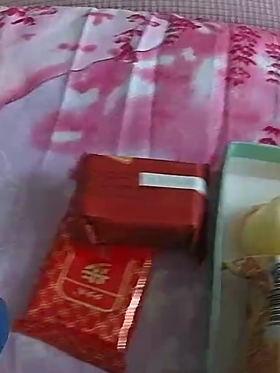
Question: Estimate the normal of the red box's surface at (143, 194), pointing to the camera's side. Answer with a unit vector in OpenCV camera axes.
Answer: x=0.17, y=-0.52, z=-0.84

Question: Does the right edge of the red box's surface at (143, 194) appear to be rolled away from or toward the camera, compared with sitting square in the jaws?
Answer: Away from the camera.

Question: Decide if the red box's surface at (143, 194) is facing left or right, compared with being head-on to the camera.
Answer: Right.

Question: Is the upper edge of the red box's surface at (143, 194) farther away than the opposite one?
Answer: Yes.

